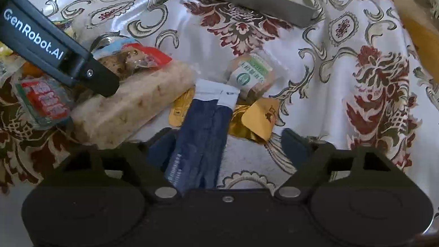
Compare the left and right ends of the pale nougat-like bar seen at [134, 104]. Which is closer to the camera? left
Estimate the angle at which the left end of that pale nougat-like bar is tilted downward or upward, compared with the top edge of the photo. down by 33°
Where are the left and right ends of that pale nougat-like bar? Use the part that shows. [79, 142] and [192, 67]
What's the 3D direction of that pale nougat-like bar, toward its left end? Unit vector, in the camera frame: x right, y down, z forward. x=-0.47, y=0.55, z=-0.69
